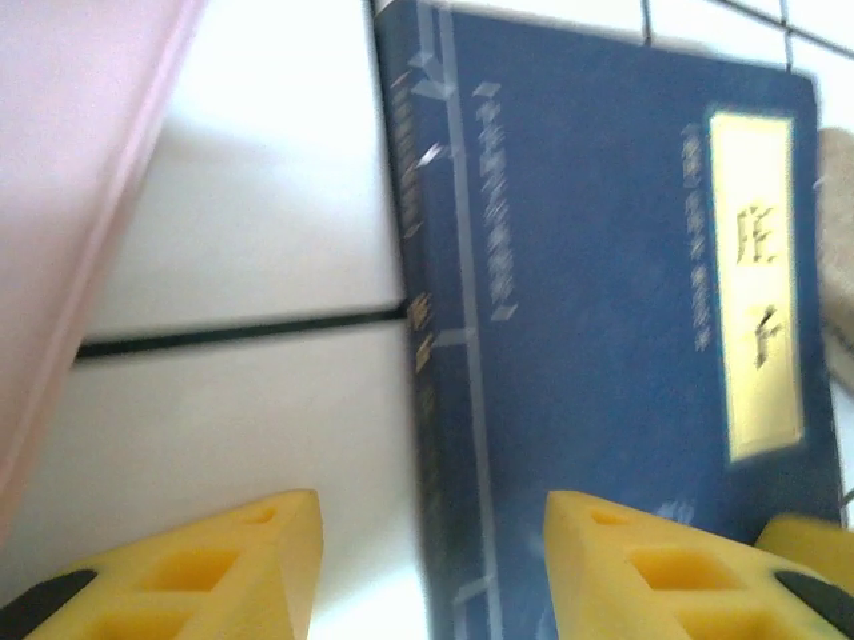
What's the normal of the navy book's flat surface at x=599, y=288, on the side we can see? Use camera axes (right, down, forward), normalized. (0.44, -0.03, -0.90)
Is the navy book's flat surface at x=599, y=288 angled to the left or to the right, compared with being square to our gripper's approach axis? right
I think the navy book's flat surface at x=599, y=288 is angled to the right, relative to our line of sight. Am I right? yes
